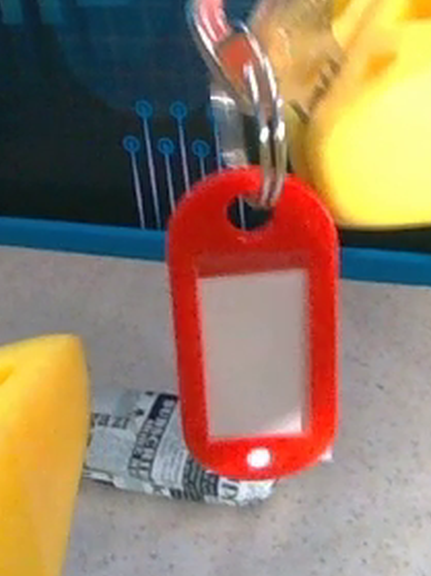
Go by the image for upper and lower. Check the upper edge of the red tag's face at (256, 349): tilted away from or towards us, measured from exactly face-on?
towards
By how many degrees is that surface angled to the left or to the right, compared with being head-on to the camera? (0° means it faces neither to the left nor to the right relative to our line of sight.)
3 degrees right
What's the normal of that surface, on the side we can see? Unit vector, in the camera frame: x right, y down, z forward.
(0.00, 0.43, -0.90)
